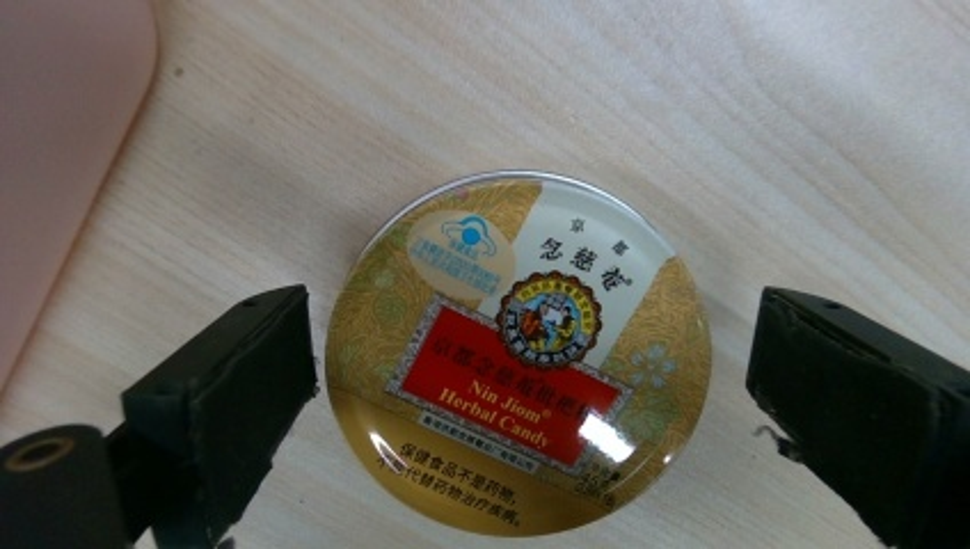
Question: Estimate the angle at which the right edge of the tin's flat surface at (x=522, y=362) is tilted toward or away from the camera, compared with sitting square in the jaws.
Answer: 0°

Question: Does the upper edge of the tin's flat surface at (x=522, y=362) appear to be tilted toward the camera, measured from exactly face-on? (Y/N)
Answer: Y

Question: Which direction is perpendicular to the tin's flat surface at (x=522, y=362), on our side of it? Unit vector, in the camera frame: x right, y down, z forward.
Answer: (0.00, 0.23, -0.97)

